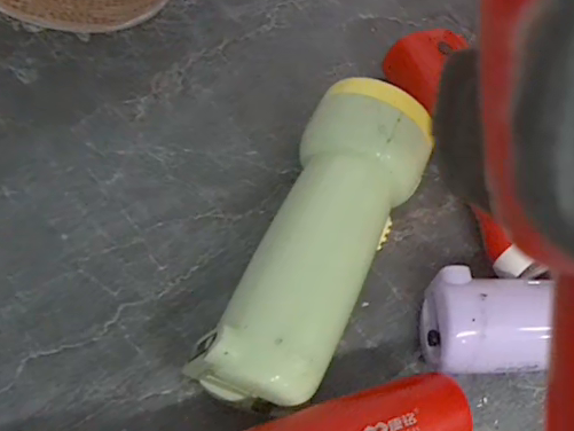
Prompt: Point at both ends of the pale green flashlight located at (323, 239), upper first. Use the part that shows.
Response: (393, 85) and (247, 407)

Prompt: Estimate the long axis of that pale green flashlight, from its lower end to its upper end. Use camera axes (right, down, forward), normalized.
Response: [0.37, -0.81, 0.45]

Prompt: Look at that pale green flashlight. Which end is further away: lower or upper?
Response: Upper.

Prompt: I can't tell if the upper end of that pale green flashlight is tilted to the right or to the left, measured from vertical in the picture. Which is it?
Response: Right.

